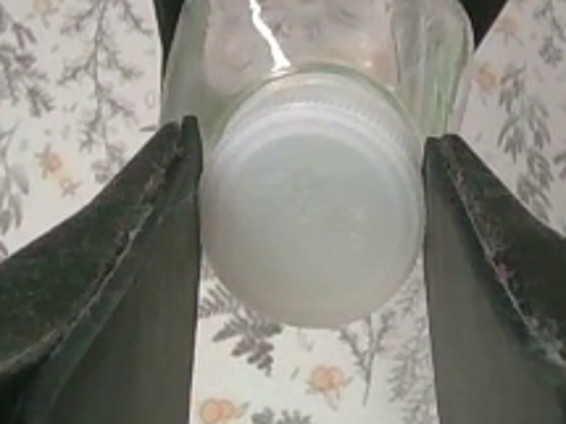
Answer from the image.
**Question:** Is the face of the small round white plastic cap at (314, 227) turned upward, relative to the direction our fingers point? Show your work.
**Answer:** Normal (right, down, forward): [-0.03, 0.40, -0.92]
Fingers: [0.03, -0.87, 0.50]
Result: yes

